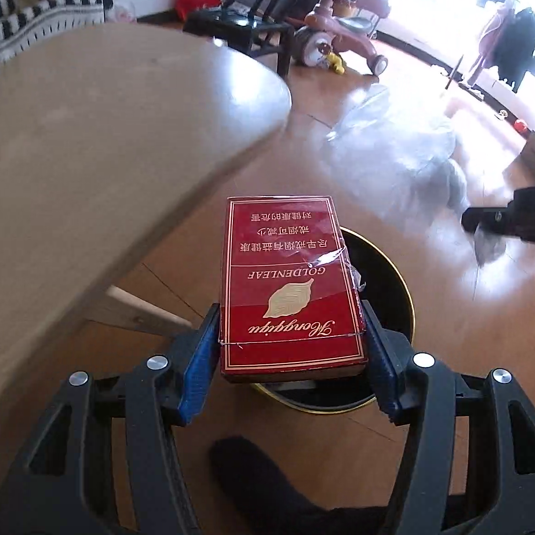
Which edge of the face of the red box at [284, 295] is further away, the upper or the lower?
the upper edge
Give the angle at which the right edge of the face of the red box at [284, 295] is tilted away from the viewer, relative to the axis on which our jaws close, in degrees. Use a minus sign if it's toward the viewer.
2
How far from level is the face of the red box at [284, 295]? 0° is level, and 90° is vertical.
11 degrees
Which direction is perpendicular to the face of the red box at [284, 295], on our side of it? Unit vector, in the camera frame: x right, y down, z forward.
[-0.01, -0.53, -0.85]
